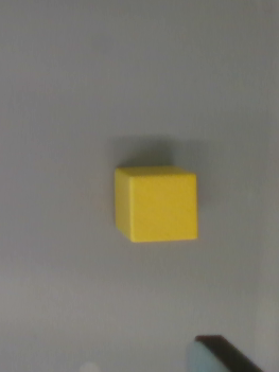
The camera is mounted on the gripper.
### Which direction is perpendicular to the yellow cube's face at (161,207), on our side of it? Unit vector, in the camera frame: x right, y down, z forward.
(0.27, 0.14, -0.95)

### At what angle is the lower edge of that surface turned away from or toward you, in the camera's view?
11° away

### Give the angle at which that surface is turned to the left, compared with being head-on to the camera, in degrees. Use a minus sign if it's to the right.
-18

